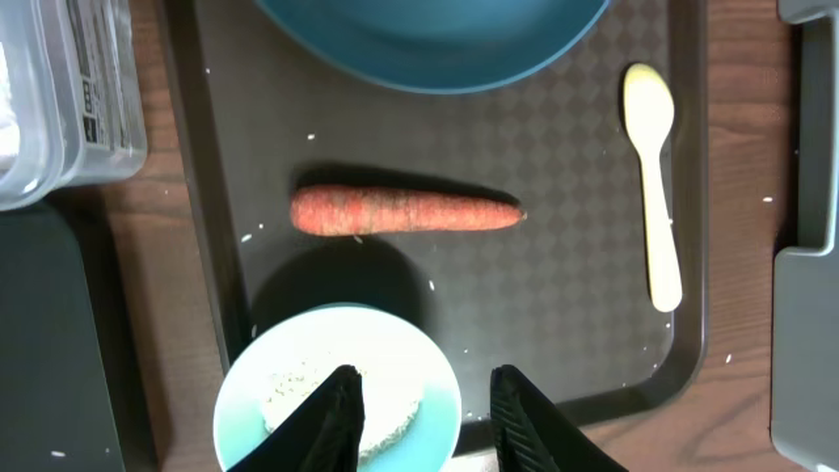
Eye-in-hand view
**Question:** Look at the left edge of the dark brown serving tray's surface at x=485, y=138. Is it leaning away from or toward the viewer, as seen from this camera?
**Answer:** Toward.

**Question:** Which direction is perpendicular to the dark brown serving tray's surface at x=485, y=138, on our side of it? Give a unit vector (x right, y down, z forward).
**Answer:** [0.18, 0.13, -0.97]

